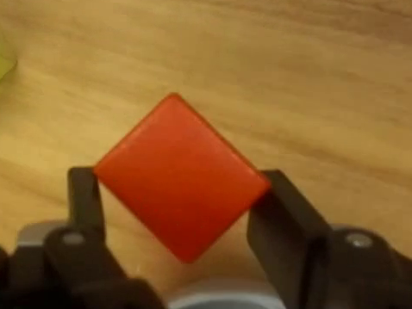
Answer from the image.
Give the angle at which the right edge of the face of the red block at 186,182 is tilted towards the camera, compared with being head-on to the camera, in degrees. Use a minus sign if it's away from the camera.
-4
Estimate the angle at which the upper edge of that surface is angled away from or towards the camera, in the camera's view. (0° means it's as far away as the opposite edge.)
4° towards.
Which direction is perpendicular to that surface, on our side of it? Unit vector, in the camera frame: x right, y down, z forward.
x=0.09, y=0.02, z=-1.00
